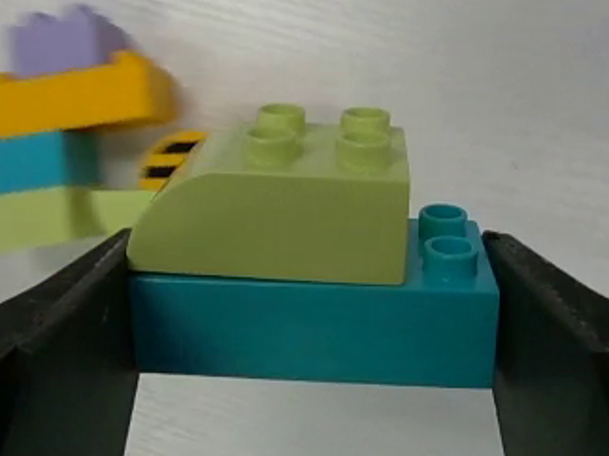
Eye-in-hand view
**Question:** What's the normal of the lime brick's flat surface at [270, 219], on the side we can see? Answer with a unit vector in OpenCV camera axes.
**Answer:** [-0.09, 0.36, -0.93]

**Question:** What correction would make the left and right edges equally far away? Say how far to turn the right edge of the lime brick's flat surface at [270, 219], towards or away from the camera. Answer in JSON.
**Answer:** {"turn": "away", "degrees": 8}

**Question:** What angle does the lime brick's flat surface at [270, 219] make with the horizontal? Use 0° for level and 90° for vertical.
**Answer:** 18°.

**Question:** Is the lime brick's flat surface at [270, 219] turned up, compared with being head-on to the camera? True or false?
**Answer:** False.

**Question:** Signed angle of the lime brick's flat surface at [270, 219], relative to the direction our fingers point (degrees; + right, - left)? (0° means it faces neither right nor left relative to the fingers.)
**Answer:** -4

